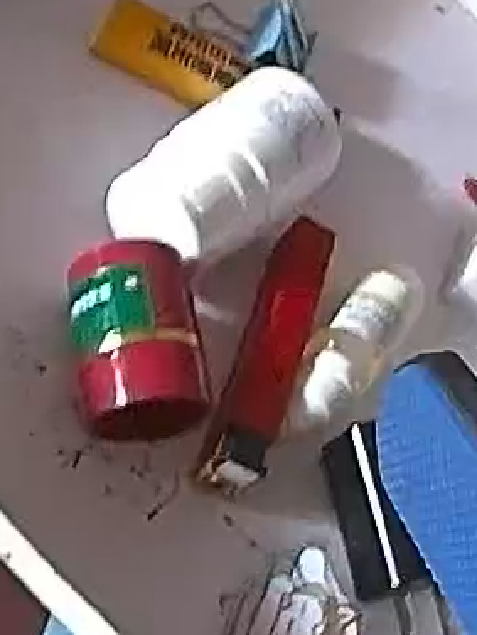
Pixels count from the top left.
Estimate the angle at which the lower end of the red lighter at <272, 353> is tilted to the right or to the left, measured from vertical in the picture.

left by 18°

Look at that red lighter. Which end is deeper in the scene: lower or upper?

upper

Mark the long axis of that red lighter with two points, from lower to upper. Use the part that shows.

<227, 487> and <312, 218>

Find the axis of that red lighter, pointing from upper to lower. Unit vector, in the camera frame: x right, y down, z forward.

x=-0.26, y=0.76, z=-0.60

